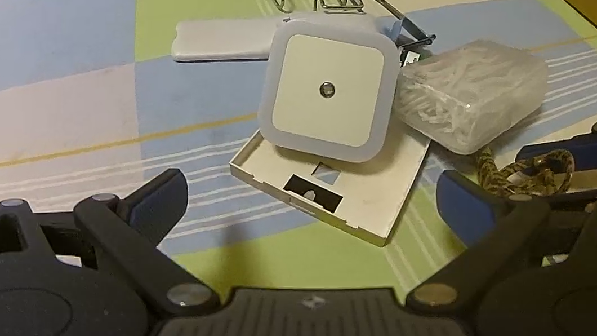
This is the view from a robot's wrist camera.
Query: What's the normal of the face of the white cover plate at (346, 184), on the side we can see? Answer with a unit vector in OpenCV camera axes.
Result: [0.01, -0.58, -0.82]
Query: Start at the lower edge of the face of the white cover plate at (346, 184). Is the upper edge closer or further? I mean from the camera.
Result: further
